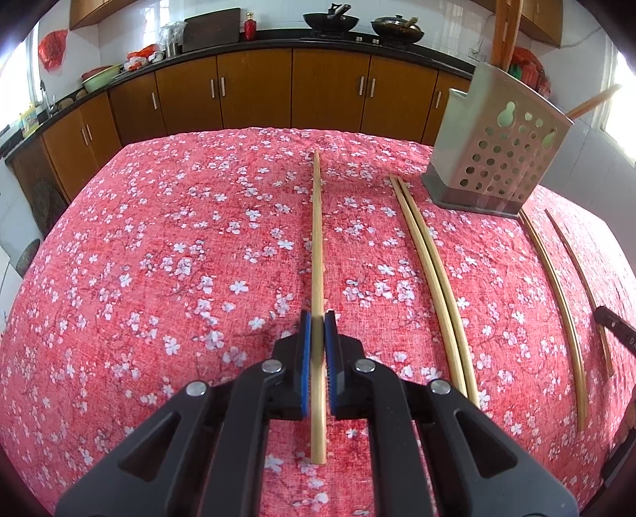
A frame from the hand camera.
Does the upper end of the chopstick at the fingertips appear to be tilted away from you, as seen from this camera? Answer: Yes.
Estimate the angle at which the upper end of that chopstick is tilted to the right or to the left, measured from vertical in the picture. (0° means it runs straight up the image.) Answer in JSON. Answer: {"direction": "none", "degrees": 0}
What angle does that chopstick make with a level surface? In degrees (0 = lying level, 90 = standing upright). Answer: 0°.
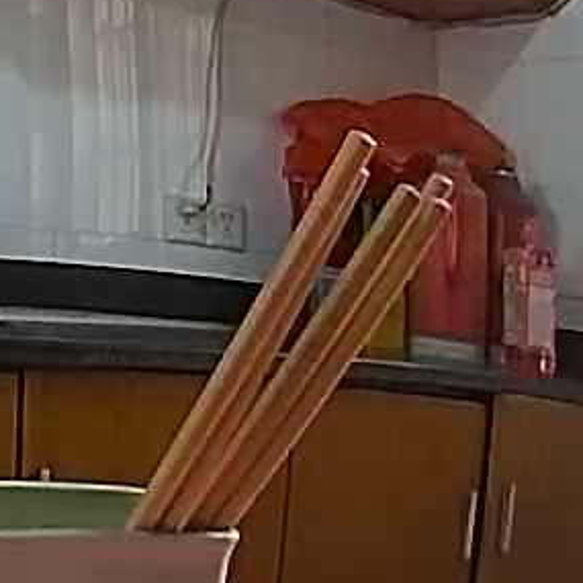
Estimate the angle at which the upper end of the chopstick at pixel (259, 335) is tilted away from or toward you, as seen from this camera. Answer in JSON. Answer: {"direction": "toward", "degrees": 8}
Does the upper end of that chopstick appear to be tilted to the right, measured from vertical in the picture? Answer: Yes.
